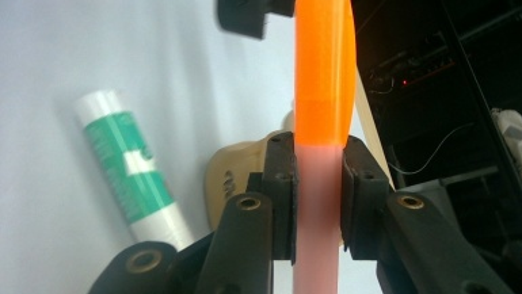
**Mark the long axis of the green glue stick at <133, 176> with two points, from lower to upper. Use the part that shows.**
<173, 254> and <92, 93>

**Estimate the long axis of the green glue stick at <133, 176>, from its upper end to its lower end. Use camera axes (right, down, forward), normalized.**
[0.45, 0.89, -0.02]

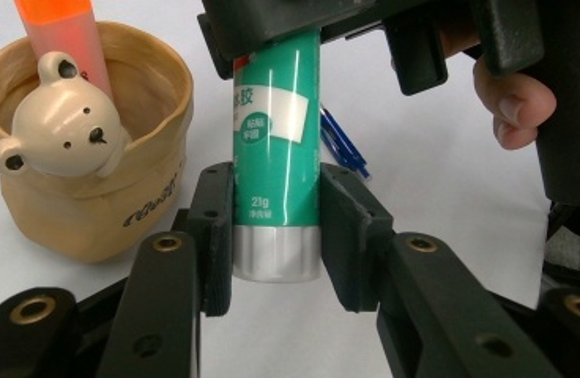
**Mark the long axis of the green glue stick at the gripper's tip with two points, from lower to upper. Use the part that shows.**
<273, 282> and <280, 30>

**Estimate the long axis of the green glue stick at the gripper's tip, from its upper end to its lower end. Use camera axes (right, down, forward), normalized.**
[-0.03, 1.00, 0.06]

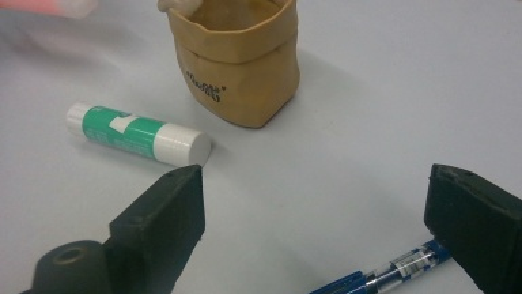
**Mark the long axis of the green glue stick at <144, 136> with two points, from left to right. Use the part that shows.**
<66, 115> and <209, 154>

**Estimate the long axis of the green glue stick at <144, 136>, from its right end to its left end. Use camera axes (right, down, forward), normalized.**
[-0.92, -0.23, 0.31]

